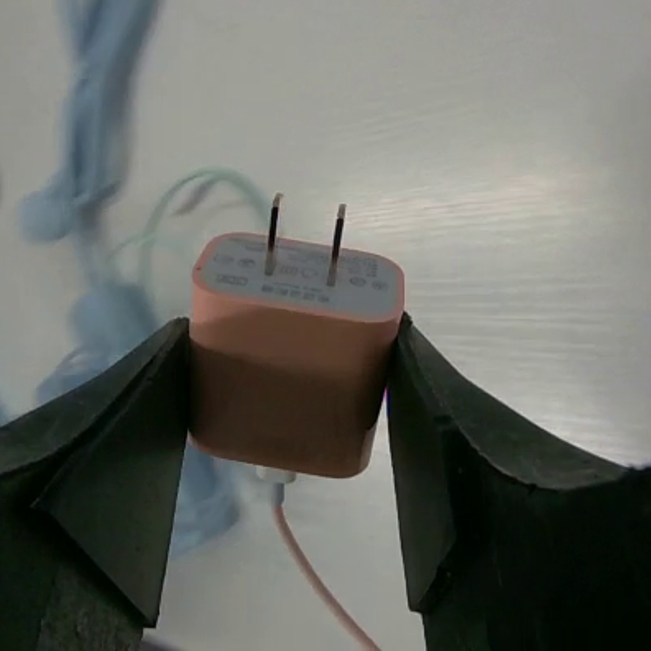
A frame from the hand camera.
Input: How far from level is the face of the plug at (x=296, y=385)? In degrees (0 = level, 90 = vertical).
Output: 36 degrees.
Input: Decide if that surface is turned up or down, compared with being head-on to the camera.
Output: Down.
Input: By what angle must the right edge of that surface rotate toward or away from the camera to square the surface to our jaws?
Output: Turn it 5 degrees away from the camera.
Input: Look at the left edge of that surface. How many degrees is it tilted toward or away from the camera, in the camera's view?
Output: 8 degrees away.
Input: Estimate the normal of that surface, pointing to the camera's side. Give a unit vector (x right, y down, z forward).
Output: (-0.07, 0.48, -0.87)
